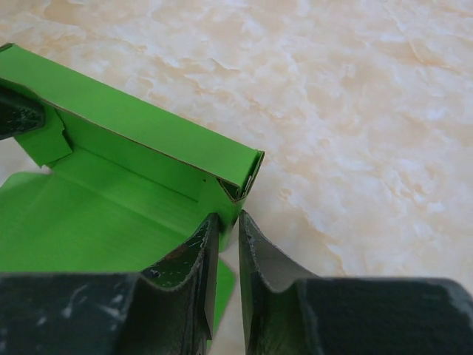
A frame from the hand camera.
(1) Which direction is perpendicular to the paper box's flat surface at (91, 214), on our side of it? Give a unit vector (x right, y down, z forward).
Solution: (0.10, -0.36, -0.93)
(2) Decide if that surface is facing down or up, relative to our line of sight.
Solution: up
